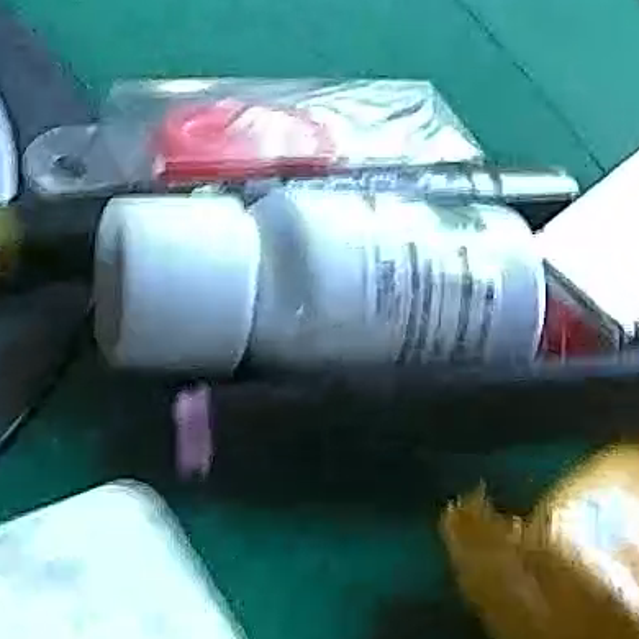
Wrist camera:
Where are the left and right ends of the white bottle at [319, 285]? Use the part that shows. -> [93, 293] and [543, 281]
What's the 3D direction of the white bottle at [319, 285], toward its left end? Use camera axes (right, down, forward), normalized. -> x=-0.95, y=0.04, z=-0.31
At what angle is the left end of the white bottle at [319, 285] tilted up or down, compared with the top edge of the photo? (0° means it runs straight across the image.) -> Down by 2 degrees
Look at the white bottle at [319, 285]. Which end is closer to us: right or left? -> Left
